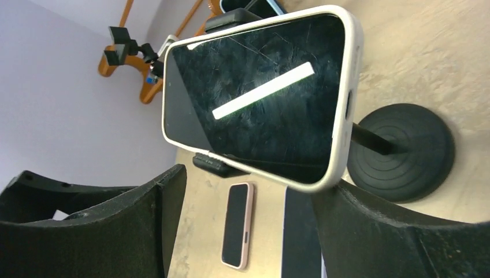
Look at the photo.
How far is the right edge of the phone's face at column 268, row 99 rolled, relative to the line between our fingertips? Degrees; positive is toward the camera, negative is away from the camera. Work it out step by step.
Normal (right, down, forward): x=-0.70, y=0.01, z=-0.71
Line between the fingertips: x=1.00, y=0.00, z=-0.02
Result: 43

